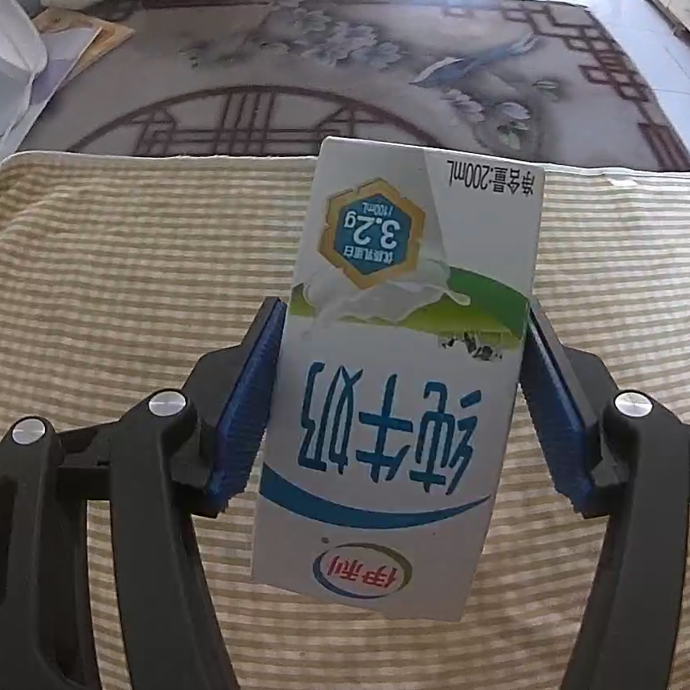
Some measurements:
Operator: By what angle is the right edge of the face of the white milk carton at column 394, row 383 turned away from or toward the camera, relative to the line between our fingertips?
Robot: 4° toward
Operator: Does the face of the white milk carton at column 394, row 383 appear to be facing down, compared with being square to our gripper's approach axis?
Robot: No
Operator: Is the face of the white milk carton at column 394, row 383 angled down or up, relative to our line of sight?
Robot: Down
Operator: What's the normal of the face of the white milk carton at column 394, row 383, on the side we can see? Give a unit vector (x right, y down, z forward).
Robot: (-0.16, 0.08, -0.98)
